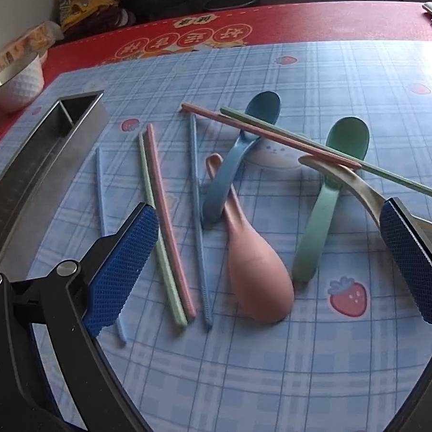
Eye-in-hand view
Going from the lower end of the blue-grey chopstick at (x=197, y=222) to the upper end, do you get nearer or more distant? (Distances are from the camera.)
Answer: More distant.
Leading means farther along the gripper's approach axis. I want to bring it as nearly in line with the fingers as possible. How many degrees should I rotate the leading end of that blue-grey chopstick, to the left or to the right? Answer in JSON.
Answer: {"turn": "right", "degrees": 13}
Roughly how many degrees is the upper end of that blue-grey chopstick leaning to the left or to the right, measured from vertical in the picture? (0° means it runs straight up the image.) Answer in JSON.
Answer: {"direction": "left", "degrees": 5}
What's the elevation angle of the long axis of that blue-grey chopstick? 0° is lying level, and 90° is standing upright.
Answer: 0 degrees.
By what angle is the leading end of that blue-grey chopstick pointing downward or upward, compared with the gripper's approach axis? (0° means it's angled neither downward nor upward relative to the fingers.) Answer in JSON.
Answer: {"direction": "up", "degrees": 24}
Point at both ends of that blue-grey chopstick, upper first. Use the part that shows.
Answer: (x=192, y=113) and (x=209, y=329)
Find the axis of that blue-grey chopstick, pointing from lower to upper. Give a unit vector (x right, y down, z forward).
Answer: x=-0.09, y=-0.81, z=0.57
